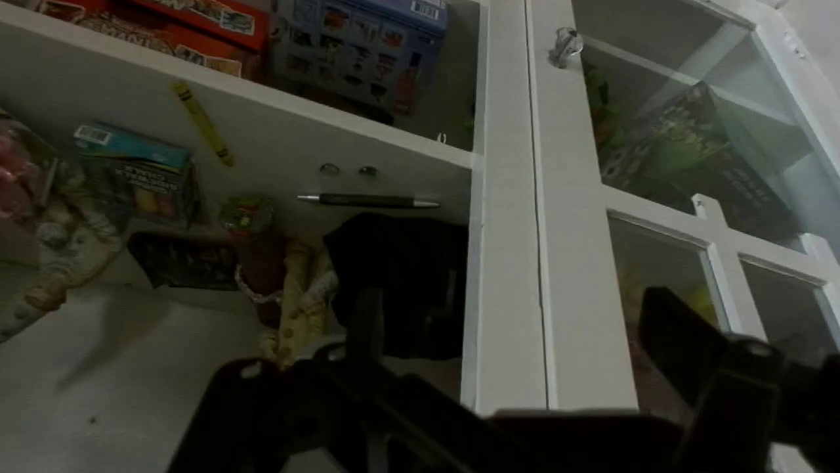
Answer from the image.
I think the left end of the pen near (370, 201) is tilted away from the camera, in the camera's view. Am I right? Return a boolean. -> True
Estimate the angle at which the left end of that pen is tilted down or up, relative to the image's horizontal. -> Up by 3°.
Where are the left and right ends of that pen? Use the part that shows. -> (296, 197) and (440, 204)
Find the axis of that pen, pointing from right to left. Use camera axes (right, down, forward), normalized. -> (-0.99, -0.06, 0.11)
